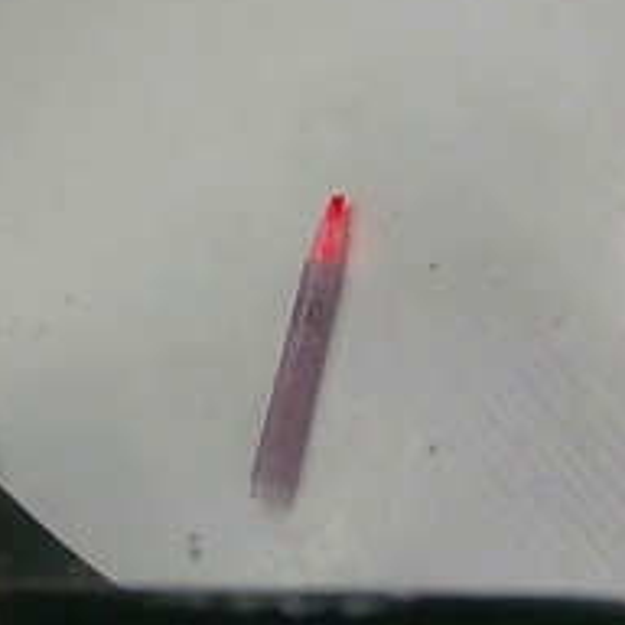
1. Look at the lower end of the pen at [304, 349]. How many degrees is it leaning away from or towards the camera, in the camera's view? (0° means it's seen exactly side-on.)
15° towards
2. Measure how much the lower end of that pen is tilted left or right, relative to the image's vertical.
14° left
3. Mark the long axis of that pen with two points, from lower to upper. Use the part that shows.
[267, 503] and [341, 196]
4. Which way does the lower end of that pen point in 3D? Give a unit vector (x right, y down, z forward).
x=-0.23, y=0.93, z=-0.28
